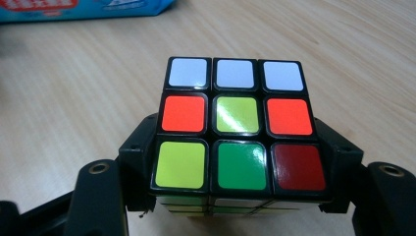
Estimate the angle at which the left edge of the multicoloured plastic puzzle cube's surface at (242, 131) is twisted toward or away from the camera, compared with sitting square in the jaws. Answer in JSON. {"direction": "away", "degrees": 2}
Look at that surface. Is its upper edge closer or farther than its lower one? Farther
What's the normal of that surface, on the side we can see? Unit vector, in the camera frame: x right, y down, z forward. (-0.02, -0.49, -0.87)
